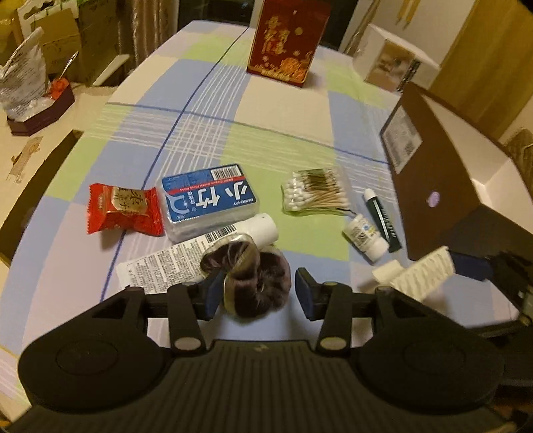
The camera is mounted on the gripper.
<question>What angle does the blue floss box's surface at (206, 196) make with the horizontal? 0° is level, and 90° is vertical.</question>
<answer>1°</answer>
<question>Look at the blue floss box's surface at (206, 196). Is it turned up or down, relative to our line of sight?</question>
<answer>up</answer>
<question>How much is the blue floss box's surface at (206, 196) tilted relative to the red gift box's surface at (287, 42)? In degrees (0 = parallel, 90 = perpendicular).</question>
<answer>90°</answer>
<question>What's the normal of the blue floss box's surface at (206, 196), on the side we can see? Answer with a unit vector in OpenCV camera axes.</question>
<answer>x=0.23, y=-0.52, z=-0.82</answer>
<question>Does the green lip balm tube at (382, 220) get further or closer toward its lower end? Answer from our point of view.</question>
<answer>closer</answer>
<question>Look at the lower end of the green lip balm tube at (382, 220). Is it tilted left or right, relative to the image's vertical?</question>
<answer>right</answer>
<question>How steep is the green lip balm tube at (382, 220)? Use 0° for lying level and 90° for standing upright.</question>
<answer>3°</answer>
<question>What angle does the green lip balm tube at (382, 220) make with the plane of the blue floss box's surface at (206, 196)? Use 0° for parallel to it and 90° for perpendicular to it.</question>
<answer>4°</answer>
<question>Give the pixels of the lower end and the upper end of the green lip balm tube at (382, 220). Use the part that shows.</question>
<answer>(397, 251) and (365, 189)</answer>
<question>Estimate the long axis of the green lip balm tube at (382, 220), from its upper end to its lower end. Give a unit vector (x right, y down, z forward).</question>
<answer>x=0.34, y=0.87, z=-0.37</answer>
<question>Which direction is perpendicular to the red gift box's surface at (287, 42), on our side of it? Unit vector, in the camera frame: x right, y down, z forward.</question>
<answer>x=-0.17, y=0.81, z=-0.56</answer>
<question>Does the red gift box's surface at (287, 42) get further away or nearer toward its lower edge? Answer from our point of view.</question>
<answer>further away</answer>
